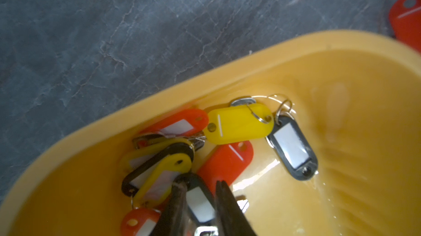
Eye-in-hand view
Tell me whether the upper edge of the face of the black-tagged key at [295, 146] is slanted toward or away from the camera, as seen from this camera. Toward
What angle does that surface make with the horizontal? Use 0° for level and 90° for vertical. 4°
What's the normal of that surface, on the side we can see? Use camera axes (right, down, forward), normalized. (0.04, 0.14, -0.99)
